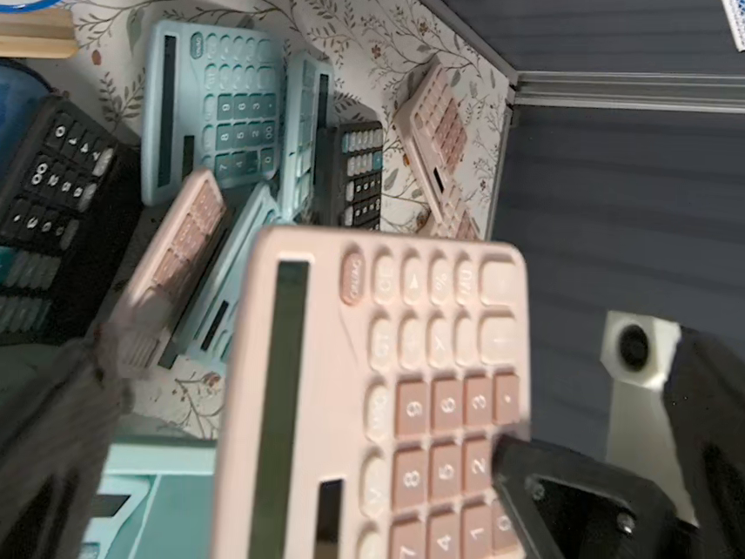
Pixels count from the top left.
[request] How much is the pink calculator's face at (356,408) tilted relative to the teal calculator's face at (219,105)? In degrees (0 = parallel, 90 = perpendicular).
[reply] 26 degrees.
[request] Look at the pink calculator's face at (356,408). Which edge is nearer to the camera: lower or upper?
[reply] Upper.
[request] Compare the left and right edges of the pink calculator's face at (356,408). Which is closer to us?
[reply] Left.
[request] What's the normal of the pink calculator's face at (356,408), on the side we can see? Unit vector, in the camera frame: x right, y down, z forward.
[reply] [0.54, 0.11, -0.83]
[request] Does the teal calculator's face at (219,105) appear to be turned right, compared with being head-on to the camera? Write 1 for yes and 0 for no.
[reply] 1
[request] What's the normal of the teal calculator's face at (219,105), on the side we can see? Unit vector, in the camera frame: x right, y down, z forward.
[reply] [0.85, 0.17, -0.50]
